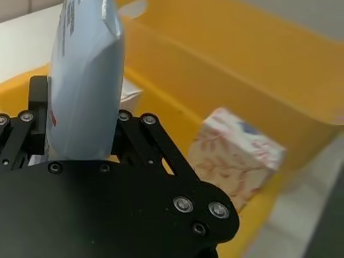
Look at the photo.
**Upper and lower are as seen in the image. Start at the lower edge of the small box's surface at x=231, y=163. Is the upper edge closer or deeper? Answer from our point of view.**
closer

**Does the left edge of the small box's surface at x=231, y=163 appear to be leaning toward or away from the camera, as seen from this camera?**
away

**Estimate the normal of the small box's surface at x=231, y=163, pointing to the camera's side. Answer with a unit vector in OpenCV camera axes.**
x=-0.55, y=0.44, z=-0.71

